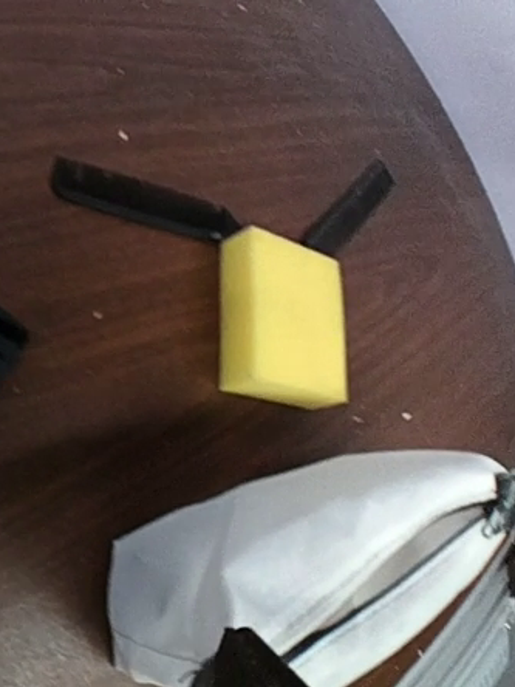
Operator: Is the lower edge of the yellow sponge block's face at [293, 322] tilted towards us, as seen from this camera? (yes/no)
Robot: yes
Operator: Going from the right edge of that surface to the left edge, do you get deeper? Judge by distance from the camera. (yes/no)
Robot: no
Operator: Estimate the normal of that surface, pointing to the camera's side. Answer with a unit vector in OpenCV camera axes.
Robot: x=0.64, y=-0.22, z=-0.74
